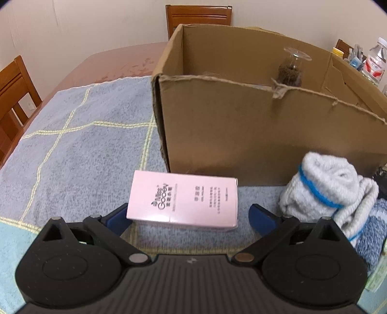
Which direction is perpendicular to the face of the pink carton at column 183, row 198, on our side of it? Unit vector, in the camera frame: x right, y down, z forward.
x=0.03, y=-0.47, z=-0.88
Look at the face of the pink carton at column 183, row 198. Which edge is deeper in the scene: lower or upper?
upper
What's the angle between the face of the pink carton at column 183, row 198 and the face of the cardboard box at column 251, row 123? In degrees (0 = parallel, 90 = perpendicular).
79 deg
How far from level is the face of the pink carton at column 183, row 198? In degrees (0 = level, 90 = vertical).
12 deg
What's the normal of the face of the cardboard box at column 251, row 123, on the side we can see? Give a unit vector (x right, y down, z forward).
x=-0.07, y=0.78, z=-0.62
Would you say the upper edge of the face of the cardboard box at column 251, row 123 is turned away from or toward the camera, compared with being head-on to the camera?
toward
